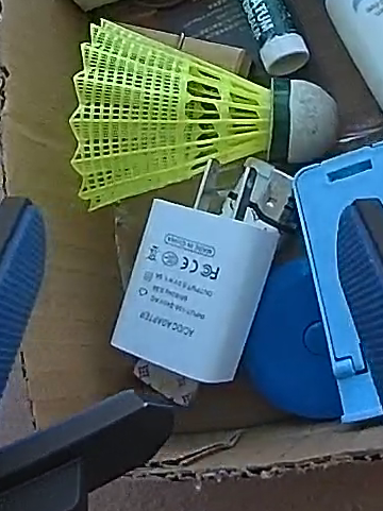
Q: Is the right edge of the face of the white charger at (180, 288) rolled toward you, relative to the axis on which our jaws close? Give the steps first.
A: Normal (right, down, forward): x=-0.44, y=-0.11, z=-0.89
Line between the fingertips: x=1.00, y=0.00, z=0.01
Result: yes
